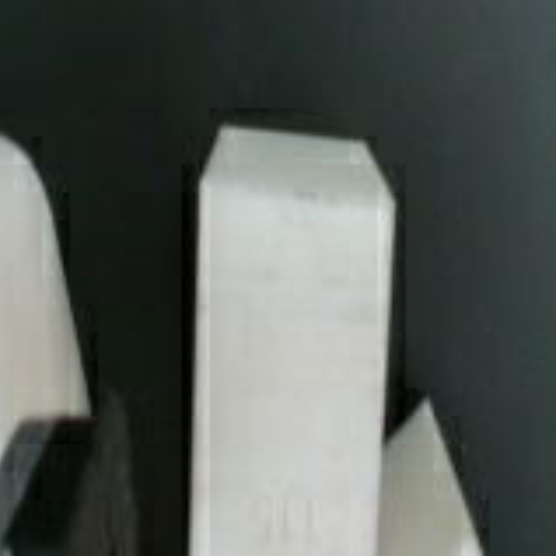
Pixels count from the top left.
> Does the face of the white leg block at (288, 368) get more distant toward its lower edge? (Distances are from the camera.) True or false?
true
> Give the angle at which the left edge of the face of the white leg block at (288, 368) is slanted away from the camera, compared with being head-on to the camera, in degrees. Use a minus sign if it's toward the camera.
2
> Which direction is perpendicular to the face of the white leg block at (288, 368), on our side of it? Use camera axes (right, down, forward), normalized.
[-0.05, 0.32, -0.95]
